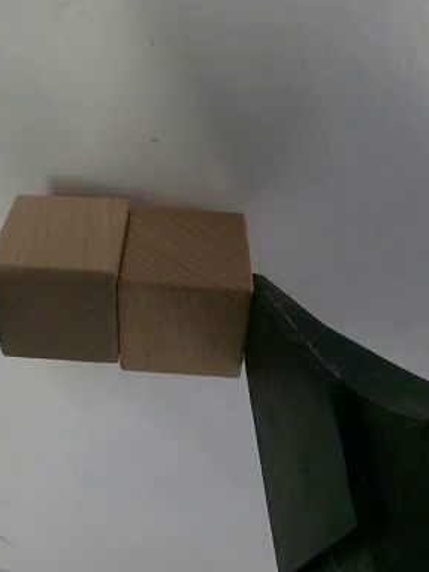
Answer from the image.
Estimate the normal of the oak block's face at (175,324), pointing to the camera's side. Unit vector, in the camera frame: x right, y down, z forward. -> (0.03, 0.66, -0.75)
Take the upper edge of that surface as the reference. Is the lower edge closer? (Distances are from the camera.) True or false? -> False.
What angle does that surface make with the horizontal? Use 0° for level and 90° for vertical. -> 5 degrees.
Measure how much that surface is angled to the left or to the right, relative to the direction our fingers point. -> 3 degrees left.
